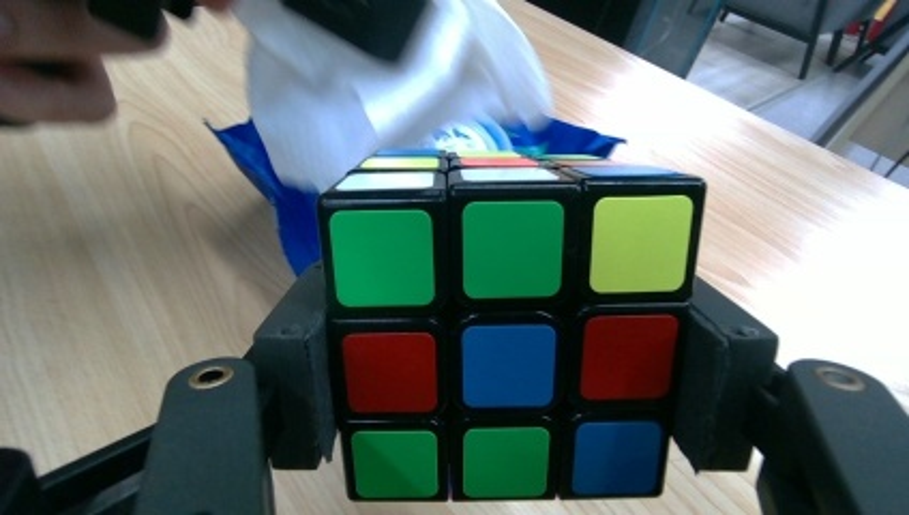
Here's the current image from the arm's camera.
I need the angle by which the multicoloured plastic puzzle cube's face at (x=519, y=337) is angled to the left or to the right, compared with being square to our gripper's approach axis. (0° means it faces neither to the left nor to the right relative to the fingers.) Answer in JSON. {"direction": "right", "degrees": 1}
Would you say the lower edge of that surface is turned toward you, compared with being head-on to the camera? no
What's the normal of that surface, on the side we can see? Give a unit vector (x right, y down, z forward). (0.03, 0.26, -0.96)
